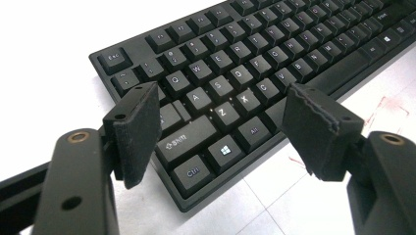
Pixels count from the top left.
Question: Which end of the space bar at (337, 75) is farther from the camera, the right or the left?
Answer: right

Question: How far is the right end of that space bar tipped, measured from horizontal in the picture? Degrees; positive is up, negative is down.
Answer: 33

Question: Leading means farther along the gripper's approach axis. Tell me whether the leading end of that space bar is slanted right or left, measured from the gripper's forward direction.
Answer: right

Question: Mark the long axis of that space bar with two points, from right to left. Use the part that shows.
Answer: (365, 56) and (312, 91)

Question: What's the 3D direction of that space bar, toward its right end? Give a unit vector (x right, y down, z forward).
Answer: x=0.82, y=-0.48, z=0.31

